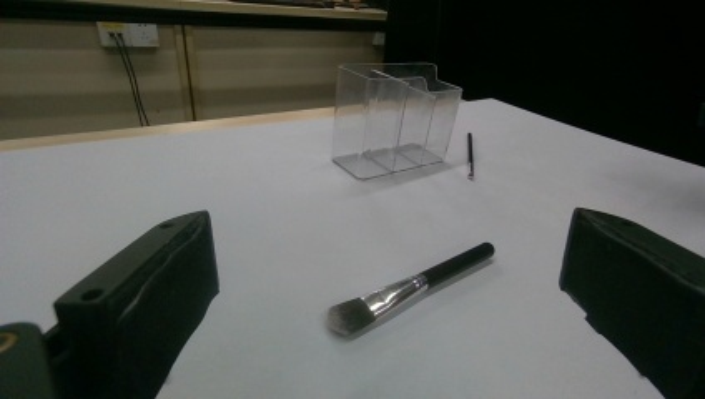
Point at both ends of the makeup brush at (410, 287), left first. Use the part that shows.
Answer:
(329, 328) and (492, 246)
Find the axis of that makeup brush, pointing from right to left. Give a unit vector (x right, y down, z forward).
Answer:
(-0.82, 0.24, -0.52)
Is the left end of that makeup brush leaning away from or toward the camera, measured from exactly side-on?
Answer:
toward the camera
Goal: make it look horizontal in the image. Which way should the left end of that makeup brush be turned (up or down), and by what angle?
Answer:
turn it 27 degrees up
